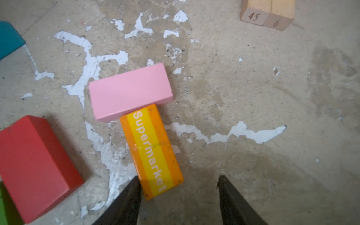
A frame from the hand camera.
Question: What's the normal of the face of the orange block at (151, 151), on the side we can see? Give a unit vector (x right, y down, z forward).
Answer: [0.06, -0.21, -0.98]

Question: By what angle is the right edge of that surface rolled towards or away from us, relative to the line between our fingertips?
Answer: Away by 3°

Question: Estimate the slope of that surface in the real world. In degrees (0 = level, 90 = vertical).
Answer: 1°

